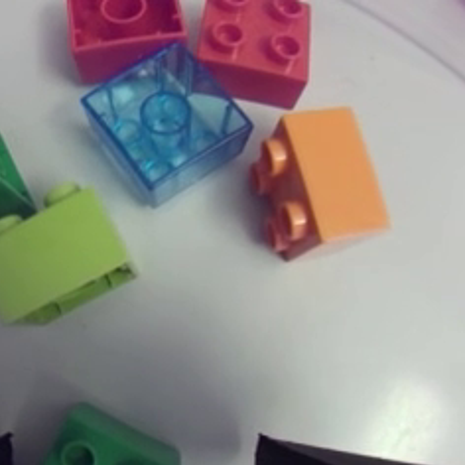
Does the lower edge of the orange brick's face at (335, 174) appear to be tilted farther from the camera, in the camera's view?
no
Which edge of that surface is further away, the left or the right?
right
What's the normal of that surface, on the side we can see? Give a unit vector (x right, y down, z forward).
(0.14, -0.21, -0.97)
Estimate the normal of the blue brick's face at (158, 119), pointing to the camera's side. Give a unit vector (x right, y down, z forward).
(0.28, -0.15, -0.95)
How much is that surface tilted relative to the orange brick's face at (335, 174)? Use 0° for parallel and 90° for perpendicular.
9°
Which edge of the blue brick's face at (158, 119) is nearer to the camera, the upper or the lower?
lower
